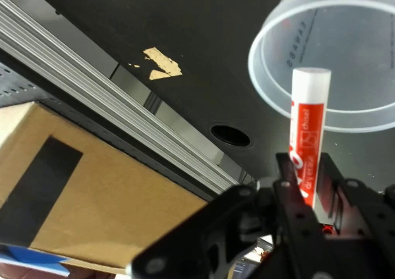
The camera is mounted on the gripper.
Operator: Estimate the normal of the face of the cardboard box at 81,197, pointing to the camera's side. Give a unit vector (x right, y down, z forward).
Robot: [0.75, -0.07, -0.66]
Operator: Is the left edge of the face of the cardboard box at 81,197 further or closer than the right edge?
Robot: closer
